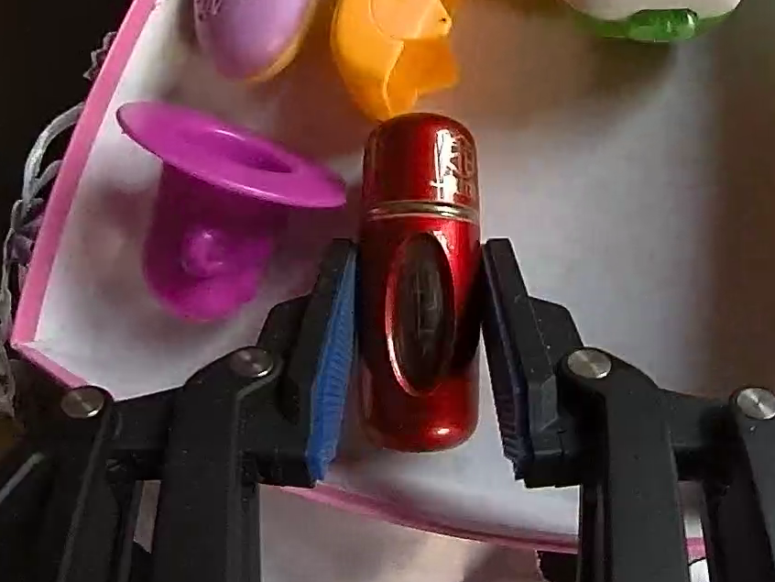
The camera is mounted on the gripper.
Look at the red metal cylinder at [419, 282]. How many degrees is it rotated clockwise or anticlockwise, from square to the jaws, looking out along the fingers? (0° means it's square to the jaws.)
clockwise by 1 degree
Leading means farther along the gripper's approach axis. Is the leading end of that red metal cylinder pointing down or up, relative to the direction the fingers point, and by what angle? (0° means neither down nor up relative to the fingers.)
up by 53 degrees
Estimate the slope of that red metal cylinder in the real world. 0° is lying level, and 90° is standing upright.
4 degrees
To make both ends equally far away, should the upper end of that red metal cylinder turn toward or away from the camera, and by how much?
turn it toward the camera by 5 degrees
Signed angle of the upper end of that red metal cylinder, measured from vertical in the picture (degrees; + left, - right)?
0
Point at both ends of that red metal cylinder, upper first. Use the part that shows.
[420, 113] and [417, 450]
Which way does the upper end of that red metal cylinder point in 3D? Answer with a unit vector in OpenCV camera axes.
x=0.02, y=-1.00, z=0.07
